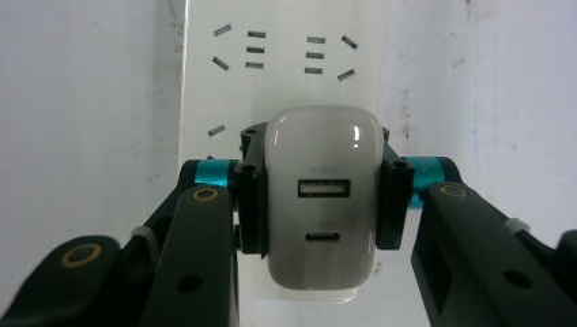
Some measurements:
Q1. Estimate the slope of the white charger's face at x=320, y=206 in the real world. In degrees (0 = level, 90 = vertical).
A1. 5°

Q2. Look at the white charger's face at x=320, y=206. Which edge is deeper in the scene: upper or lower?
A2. lower

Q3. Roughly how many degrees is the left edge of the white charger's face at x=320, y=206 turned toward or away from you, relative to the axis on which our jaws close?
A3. away by 2°

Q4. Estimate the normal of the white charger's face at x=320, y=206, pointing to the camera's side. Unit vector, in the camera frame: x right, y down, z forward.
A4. (-0.03, 0.19, -0.98)

